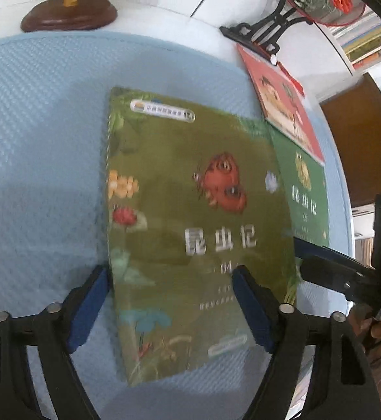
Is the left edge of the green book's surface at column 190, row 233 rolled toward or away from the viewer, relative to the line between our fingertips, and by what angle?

Toward by 22°

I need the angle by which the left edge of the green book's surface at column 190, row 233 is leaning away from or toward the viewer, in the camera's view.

Toward by 29°

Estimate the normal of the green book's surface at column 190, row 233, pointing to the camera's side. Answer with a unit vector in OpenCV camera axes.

(0.48, -0.20, -0.86)

